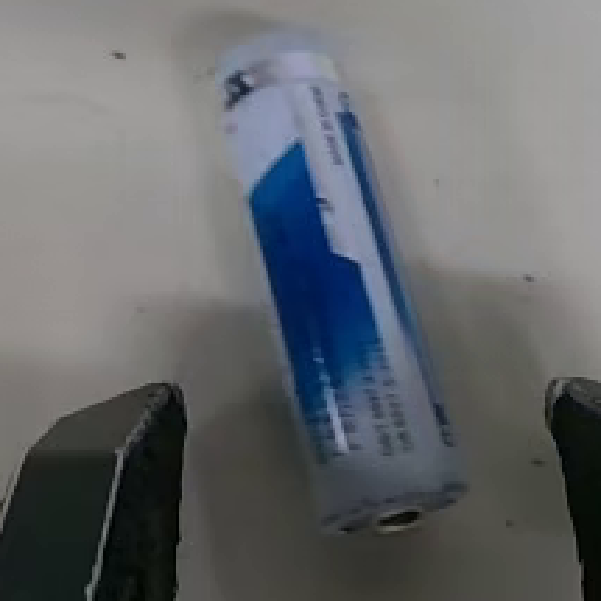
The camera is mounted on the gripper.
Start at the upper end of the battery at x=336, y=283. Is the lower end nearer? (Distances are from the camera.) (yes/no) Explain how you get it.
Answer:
Ends: lower x=400, y=529; upper x=270, y=32
Axis, upper to lower (right, down, forward): (0.23, 0.91, -0.36)
Result: yes
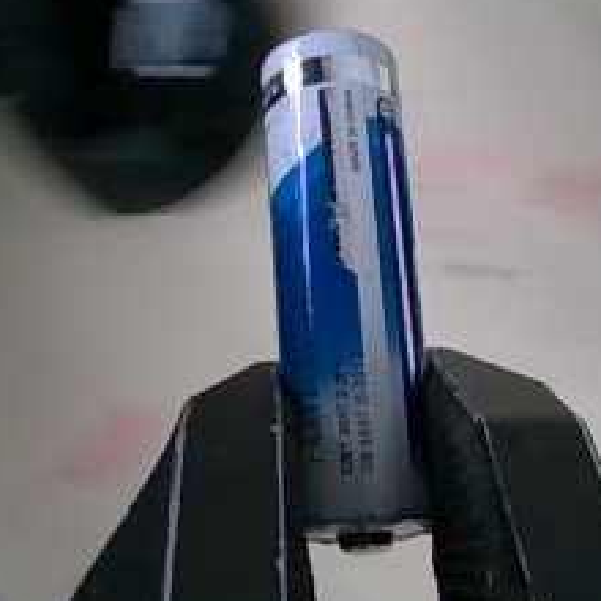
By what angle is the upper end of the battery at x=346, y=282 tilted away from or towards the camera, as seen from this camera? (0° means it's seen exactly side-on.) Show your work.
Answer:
Ends: upper x=317, y=31; lower x=374, y=530
Axis, lower to upper (right, down, forward): (-0.09, -0.92, 0.37)
Result: away by 24 degrees
